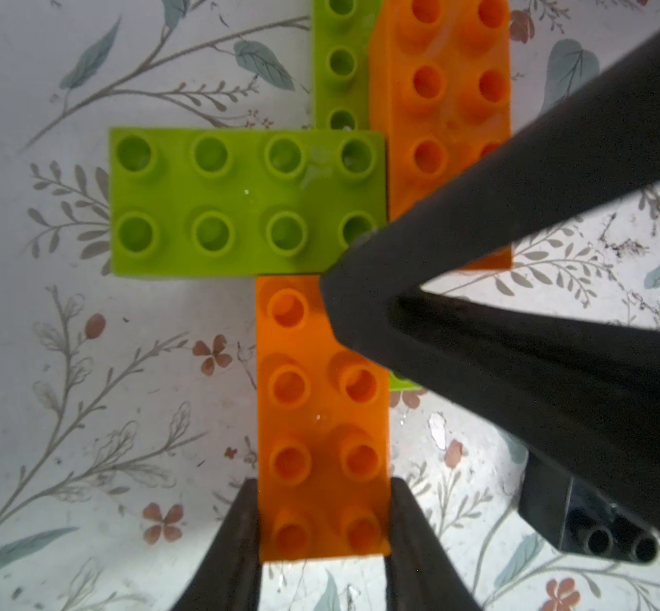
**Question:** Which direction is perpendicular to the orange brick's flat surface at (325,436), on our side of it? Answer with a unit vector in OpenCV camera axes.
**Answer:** [0.08, -0.03, -1.00]

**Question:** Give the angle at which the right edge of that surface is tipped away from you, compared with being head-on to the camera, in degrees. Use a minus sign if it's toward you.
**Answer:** 4

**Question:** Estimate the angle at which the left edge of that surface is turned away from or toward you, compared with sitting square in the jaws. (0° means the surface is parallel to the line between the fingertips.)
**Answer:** toward me by 4°

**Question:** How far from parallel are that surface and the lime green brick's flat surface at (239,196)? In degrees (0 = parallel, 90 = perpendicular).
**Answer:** 1°

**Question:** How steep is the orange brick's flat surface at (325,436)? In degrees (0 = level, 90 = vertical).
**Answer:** 2°

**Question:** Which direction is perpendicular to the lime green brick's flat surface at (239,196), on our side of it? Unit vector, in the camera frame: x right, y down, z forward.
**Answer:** [0.07, -0.01, -1.00]

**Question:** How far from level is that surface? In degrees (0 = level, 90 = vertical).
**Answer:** 1°

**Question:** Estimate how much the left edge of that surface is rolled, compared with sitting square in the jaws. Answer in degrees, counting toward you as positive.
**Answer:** 4

